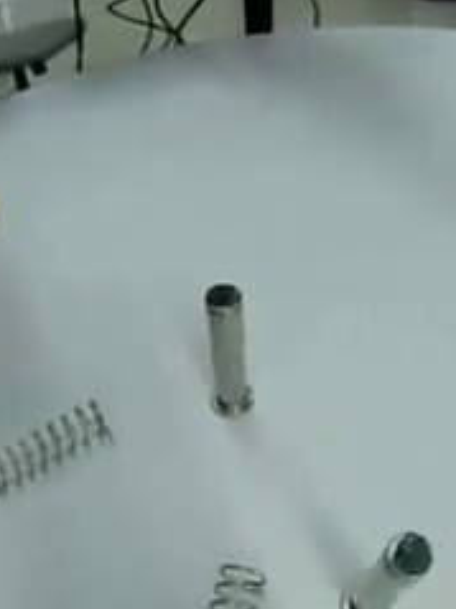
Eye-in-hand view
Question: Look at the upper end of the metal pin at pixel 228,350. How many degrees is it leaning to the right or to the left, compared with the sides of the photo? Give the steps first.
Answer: Ends: upper 222,283; lower 233,416
Result: 5 deg left.

